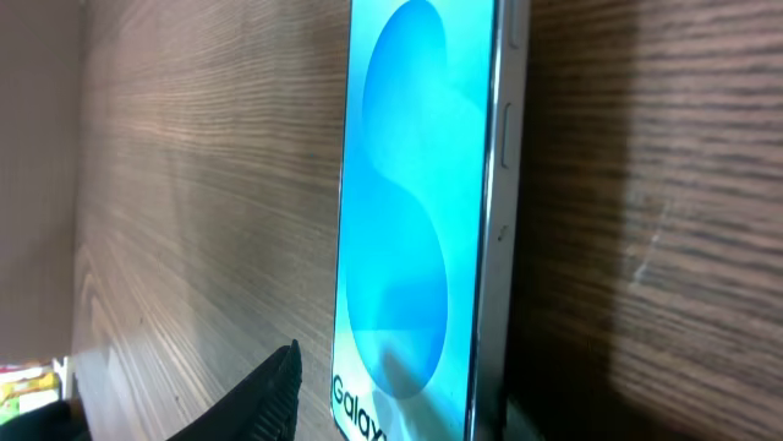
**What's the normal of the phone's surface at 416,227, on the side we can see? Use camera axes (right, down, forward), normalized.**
x=-0.81, y=-0.02, z=-0.59

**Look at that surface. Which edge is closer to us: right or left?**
Right.

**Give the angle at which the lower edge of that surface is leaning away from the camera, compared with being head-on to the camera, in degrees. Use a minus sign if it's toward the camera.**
-1

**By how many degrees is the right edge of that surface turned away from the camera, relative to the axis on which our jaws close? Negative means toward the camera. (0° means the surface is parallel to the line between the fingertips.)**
-54

